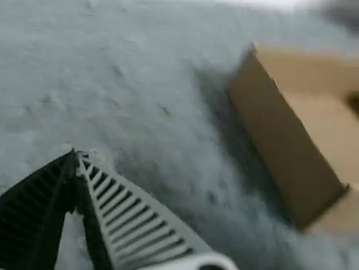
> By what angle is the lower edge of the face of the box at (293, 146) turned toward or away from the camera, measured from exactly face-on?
Toward the camera by 5°
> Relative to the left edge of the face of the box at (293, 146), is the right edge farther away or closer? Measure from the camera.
Closer
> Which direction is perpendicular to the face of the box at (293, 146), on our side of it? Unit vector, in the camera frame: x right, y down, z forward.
[-0.91, -0.07, -0.41]
